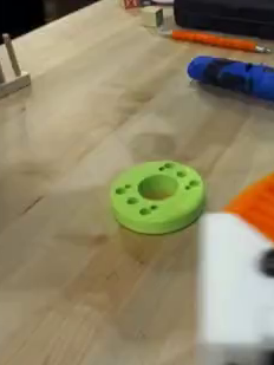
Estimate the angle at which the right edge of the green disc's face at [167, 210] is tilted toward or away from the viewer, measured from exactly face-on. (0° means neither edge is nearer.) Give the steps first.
Normal (right, down, forward): (-0.11, -0.76, -0.64)
Result: Toward by 6 degrees.
